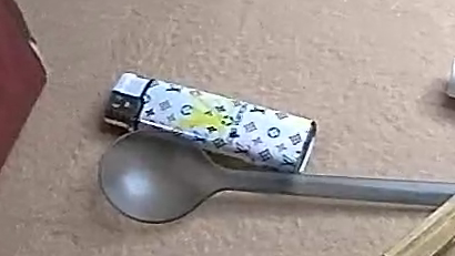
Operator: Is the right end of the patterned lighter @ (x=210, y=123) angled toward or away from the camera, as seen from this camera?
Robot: toward the camera
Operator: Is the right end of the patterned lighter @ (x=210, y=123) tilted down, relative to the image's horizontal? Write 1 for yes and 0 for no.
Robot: 1
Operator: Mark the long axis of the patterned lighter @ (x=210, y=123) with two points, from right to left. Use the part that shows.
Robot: (x=311, y=151) and (x=108, y=95)
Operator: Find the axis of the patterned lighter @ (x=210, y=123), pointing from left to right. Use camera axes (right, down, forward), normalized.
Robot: [0.91, 0.26, -0.32]
